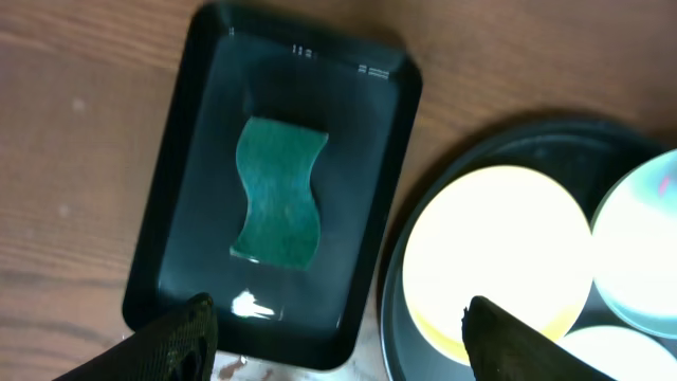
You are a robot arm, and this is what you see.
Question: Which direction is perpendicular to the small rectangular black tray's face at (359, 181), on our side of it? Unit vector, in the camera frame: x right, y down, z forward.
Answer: (0.10, 0.05, -0.99)

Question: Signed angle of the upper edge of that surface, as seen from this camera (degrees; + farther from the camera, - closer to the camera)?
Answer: -1

